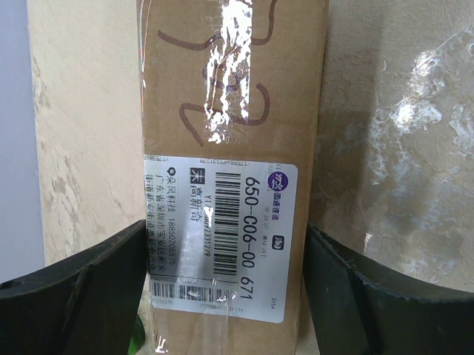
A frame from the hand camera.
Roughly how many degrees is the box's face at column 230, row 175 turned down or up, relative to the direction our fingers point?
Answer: 37 degrees up
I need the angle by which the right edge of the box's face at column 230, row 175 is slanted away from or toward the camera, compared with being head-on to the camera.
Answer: 7 degrees toward
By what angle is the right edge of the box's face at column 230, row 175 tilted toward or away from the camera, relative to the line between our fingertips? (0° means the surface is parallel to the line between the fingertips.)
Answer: 6 degrees toward
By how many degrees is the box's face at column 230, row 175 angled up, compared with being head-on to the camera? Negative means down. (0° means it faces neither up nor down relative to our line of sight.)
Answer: -11
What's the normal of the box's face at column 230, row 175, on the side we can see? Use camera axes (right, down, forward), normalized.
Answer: (-0.10, 0.19, -0.98)
